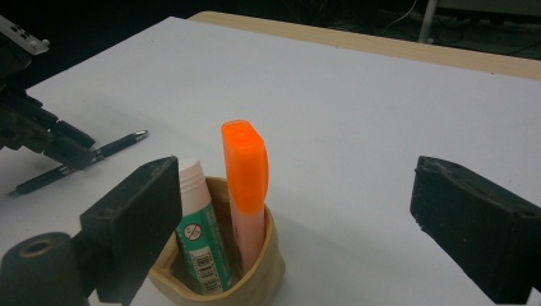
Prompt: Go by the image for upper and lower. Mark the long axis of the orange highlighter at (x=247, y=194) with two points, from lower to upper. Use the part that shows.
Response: (x=250, y=274) and (x=244, y=120)

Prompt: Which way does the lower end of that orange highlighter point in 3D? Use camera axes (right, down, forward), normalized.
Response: x=-0.02, y=0.82, z=0.57

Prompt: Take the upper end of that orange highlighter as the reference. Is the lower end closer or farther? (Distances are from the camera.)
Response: farther

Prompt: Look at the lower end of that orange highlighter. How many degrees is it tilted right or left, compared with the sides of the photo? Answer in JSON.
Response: {"direction": "right", "degrees": 2}

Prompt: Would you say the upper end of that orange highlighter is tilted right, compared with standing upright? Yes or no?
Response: yes

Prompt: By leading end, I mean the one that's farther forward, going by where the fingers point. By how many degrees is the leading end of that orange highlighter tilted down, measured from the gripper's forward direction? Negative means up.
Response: 73

